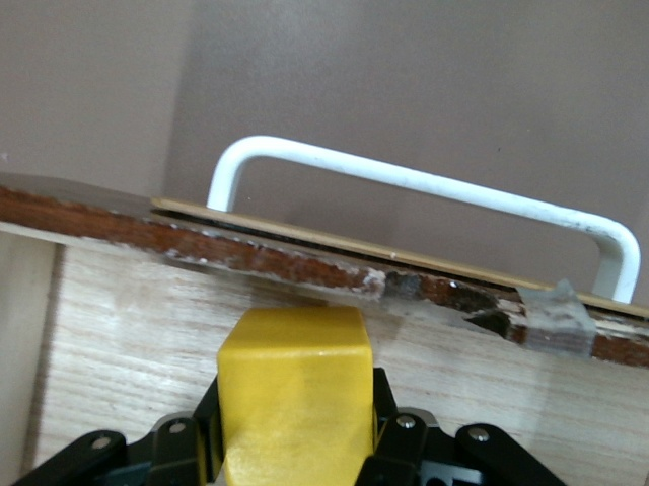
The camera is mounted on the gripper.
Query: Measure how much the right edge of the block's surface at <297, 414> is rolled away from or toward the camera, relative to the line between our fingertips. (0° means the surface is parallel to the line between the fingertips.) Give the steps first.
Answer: Normal (right, down, forward): x=0.02, y=0.11, z=-0.99
Line between the fingertips: x=1.00, y=-0.01, z=0.00
Result: away by 1°
